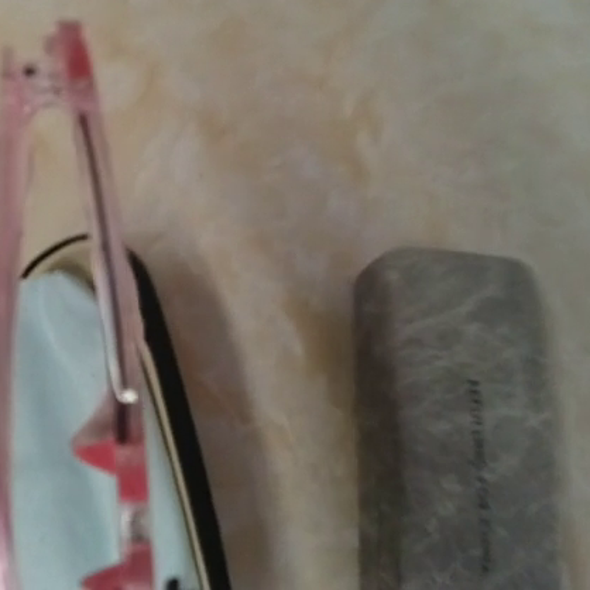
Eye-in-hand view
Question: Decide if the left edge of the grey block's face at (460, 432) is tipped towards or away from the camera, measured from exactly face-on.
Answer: towards

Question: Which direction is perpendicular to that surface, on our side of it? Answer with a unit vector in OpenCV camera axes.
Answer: x=0.33, y=-0.28, z=-0.90

